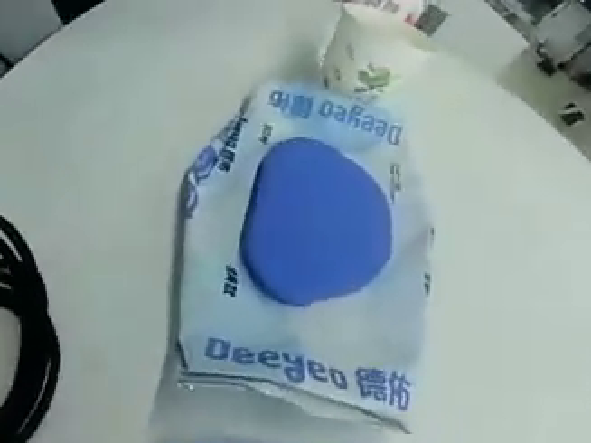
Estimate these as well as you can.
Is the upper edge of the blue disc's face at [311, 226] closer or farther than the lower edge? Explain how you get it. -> Normal (right, down, forward): x=0.26, y=-0.60, z=-0.76
Result: farther
